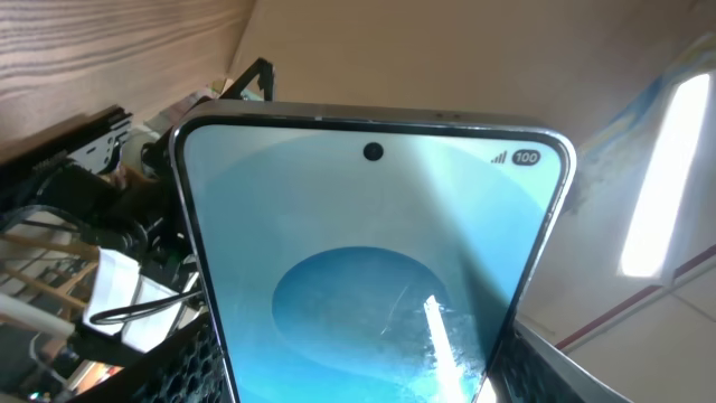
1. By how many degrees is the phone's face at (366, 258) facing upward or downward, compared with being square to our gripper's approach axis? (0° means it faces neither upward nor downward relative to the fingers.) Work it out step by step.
Normal (right, down, forward): [0.00, 0.46, -0.89]
Fingers: [0.00, -0.44, 0.90]
Result: 1 degree down.
